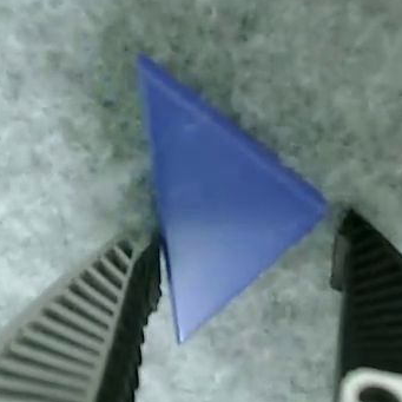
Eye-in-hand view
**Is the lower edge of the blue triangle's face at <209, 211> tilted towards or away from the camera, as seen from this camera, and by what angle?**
Away by 28°.

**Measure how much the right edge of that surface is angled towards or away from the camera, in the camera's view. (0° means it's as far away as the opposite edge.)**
Towards by 1°.

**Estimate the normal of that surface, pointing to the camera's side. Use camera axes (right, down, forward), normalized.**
x=-0.03, y=0.46, z=-0.89

